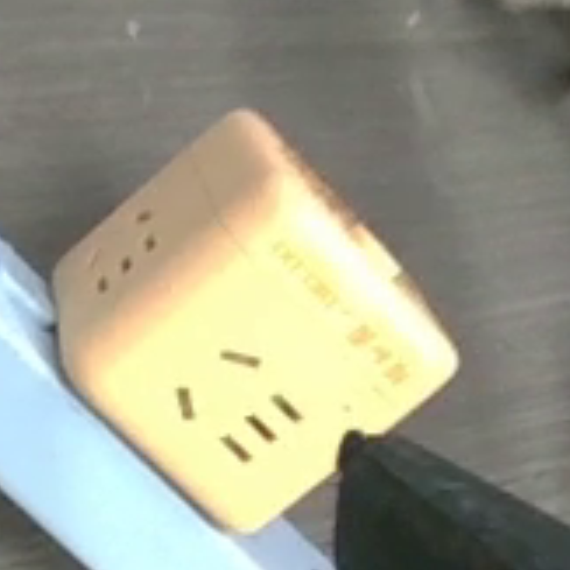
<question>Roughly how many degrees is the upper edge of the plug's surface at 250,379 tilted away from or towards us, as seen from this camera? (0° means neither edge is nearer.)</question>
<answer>29° towards us</answer>
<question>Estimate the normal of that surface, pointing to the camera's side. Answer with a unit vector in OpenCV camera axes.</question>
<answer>(0.18, 0.43, -0.89)</answer>
